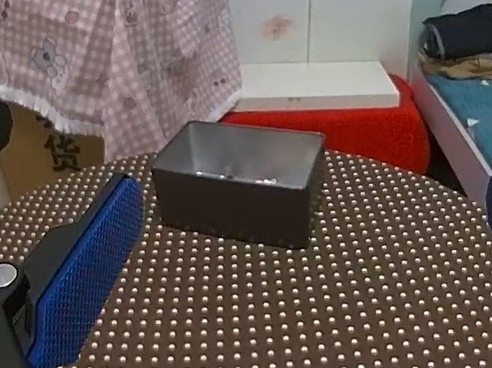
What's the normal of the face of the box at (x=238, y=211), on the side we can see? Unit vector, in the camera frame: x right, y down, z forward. (-0.26, 0.58, -0.77)
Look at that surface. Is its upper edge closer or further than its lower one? closer
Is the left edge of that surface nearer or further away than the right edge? further away
